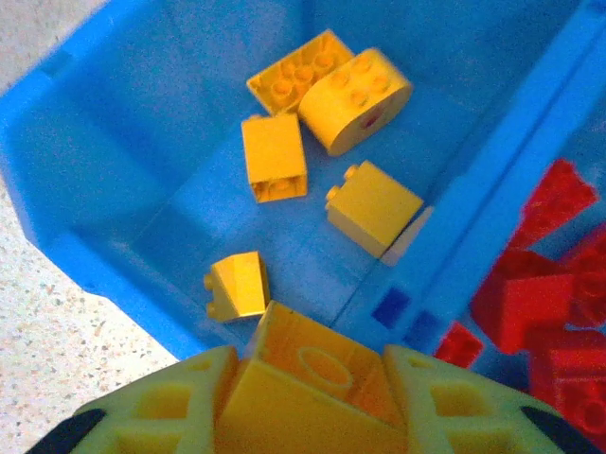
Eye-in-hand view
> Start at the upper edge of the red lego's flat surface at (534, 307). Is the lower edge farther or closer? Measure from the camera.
Farther
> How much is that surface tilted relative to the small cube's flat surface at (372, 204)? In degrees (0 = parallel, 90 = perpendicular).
23°
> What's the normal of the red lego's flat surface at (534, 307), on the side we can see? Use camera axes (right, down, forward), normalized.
x=-0.07, y=0.15, z=-0.99
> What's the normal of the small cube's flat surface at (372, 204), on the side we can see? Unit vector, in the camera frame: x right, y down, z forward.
x=-0.06, y=-0.26, z=-0.96
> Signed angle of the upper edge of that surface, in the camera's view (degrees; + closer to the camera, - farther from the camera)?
-18
